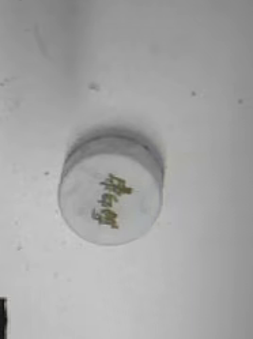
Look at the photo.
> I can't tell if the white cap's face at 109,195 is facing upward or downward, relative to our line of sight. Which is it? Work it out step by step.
Normal (right, down, forward): x=-0.03, y=0.35, z=-0.93
Result: Downward
